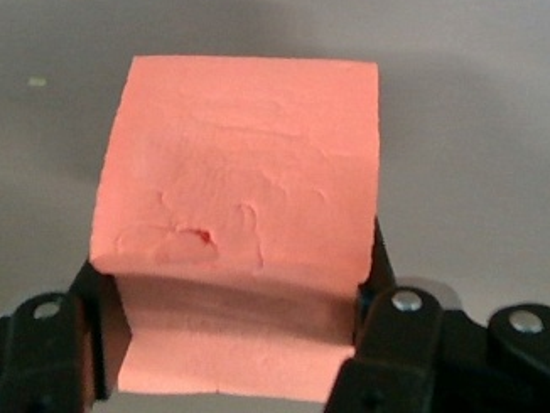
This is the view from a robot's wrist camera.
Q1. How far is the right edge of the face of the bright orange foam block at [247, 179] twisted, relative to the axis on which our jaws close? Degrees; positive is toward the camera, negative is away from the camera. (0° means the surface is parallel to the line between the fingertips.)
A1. 1

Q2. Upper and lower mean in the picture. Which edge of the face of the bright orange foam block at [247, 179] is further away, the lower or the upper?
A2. upper

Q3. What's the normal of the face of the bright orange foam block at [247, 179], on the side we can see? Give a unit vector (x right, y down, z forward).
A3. x=-0.04, y=-0.47, z=-0.88

